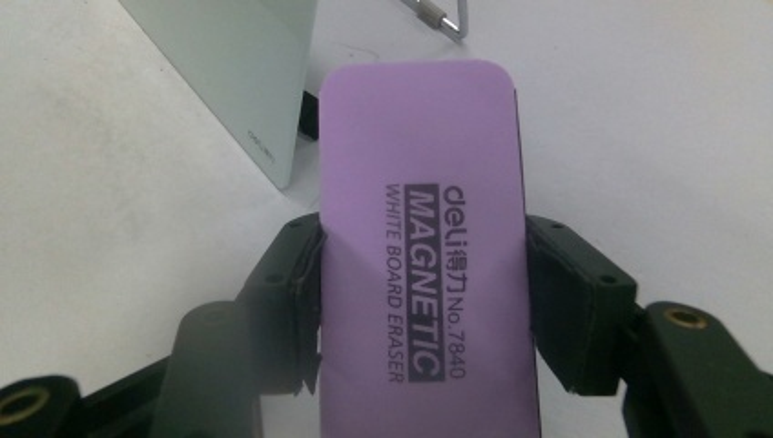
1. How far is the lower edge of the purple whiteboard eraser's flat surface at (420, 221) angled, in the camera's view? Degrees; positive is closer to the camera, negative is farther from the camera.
5
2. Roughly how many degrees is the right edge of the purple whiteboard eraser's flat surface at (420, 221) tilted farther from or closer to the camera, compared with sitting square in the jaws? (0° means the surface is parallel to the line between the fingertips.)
3° closer
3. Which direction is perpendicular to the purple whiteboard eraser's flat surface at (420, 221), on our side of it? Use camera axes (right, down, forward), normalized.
(-0.05, -0.09, -0.99)
